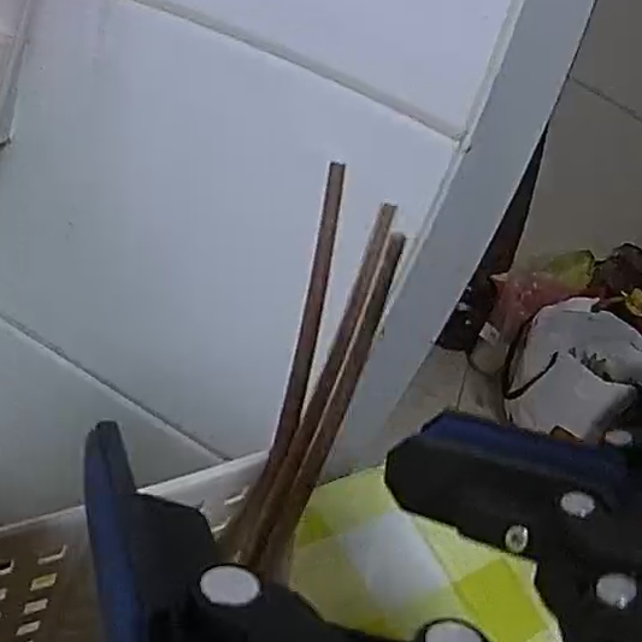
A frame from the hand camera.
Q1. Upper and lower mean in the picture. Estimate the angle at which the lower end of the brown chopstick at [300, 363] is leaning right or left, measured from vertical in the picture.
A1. left by 14 deg

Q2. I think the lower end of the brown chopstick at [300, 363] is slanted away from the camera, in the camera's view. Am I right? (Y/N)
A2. Y

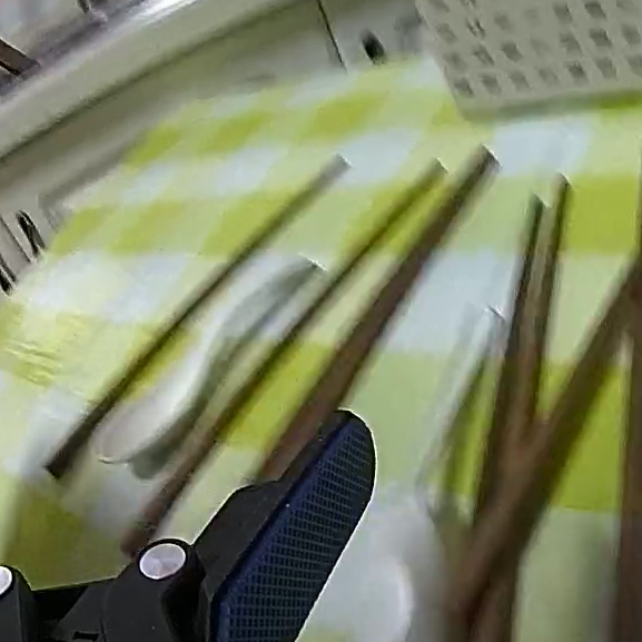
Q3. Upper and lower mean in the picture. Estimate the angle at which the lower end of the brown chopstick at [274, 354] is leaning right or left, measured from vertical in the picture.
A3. left by 39 deg

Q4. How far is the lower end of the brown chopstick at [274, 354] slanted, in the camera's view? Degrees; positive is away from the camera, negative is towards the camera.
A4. -18

